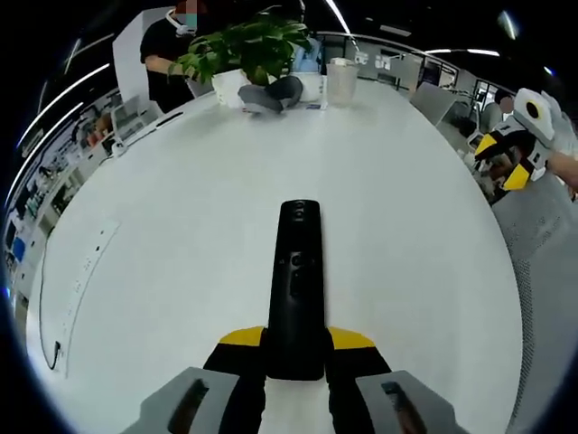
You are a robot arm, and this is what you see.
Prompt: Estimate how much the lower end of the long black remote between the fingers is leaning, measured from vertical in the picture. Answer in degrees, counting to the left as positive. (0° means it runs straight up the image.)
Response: 1

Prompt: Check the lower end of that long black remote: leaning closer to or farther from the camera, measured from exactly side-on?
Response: closer

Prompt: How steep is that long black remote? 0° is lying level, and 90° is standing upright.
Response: 5 degrees

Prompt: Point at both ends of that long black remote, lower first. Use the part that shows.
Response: (296, 380) and (299, 200)

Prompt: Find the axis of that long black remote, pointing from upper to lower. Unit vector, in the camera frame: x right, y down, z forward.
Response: (-0.05, 0.80, -0.60)

